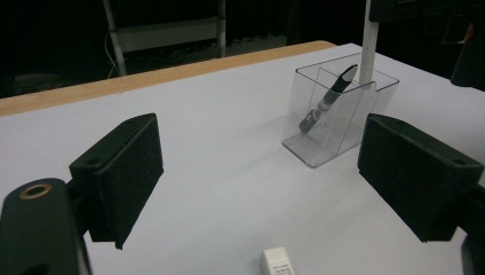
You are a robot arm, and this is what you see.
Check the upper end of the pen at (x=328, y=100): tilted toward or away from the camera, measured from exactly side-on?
toward
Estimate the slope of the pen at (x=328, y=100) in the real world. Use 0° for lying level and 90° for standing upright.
68°
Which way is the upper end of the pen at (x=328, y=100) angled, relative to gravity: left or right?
right
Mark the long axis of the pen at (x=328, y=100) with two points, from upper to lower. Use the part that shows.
(x=357, y=65) and (x=301, y=131)
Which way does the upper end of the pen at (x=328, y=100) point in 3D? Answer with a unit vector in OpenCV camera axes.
x=0.27, y=-0.51, z=-0.82
